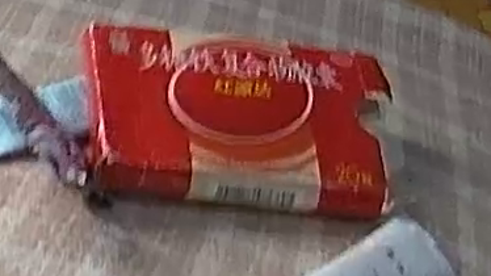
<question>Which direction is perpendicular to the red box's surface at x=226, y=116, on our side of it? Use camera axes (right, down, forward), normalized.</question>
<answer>[0.31, -0.58, -0.75]</answer>
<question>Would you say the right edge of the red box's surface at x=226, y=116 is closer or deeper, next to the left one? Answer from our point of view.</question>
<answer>Deeper</answer>
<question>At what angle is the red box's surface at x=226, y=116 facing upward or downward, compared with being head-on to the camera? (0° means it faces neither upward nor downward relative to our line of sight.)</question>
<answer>39 degrees upward</answer>
